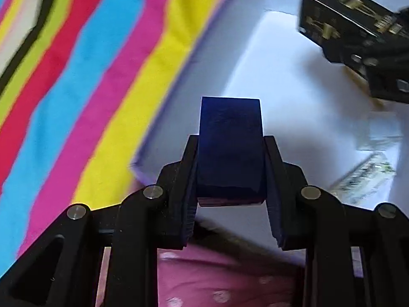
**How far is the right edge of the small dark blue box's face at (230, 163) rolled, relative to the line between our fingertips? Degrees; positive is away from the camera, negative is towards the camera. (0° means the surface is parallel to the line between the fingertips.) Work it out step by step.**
Normal (right, down, forward): [-0.11, -0.28, -0.96]
Line between the fingertips: [1.00, 0.02, -0.08]
Result: -2

